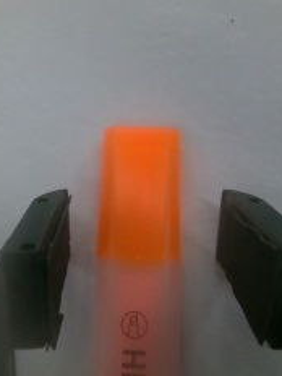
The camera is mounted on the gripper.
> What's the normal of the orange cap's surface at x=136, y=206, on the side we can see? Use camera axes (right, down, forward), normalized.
[-0.04, -0.25, -0.97]
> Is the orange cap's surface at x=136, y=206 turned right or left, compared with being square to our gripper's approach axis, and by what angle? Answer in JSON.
{"direction": "left", "degrees": 9}
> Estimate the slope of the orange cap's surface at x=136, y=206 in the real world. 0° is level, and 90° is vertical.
6 degrees.
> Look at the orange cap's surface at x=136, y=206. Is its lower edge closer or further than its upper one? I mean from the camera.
Closer.
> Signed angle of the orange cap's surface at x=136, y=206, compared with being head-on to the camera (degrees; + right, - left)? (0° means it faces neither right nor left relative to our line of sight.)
-3
